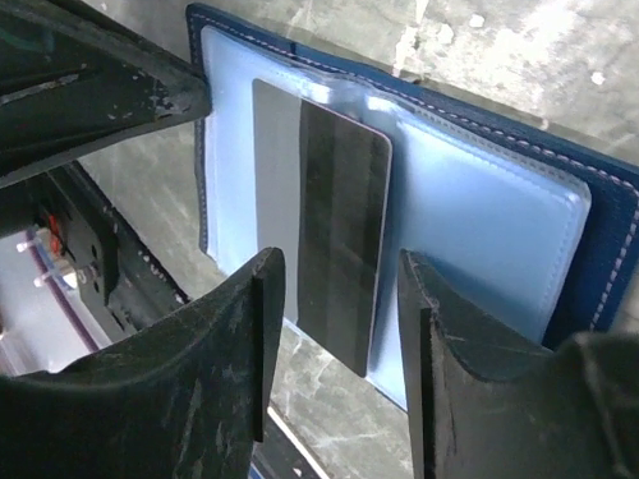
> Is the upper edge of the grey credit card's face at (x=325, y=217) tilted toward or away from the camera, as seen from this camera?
toward the camera
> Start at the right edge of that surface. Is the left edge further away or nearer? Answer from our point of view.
further away
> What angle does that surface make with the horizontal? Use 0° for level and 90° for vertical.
2°
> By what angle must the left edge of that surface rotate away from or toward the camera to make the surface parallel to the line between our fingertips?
turn it 42° toward the camera
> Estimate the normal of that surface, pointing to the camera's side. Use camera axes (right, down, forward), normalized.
[-0.73, 0.36, -0.58]
